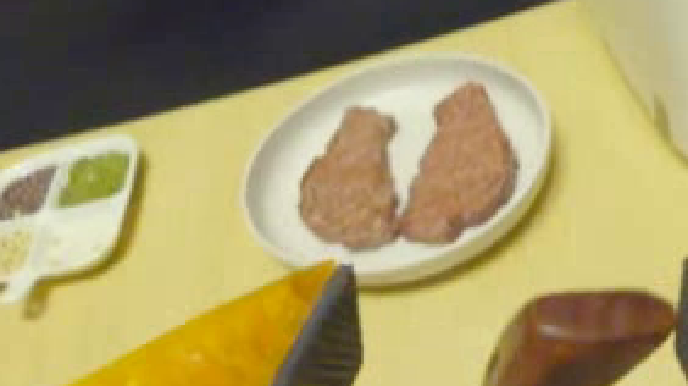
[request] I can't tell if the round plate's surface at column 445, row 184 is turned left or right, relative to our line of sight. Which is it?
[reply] left
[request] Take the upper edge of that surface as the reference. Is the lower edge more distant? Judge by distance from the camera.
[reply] no
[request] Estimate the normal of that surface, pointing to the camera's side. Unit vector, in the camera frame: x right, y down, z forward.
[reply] x=-0.39, y=-0.64, z=-0.66
